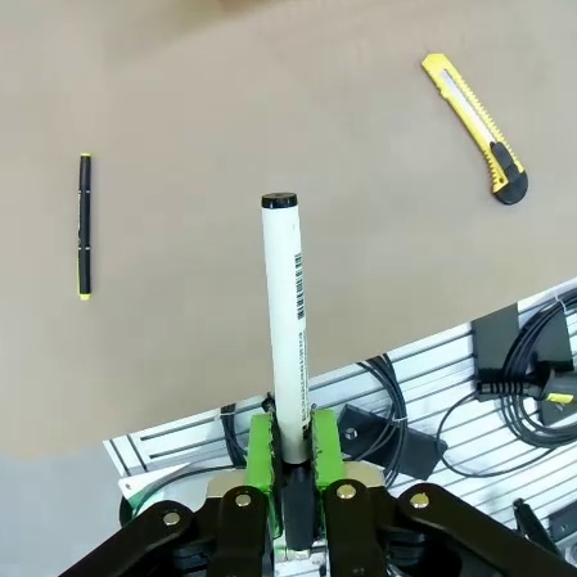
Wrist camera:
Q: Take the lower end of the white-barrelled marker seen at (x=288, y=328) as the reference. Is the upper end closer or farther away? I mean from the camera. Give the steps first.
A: Ends: upper (x=278, y=193); lower (x=297, y=463)
Axis, lower to upper (right, down, forward): (-0.07, -0.94, -0.33)
Result: Closer
